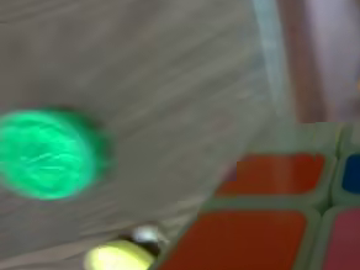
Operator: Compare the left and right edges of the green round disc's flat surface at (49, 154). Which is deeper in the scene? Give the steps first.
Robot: Normal (right, down, forward): x=-0.42, y=0.22, z=-0.88
Result: Left.
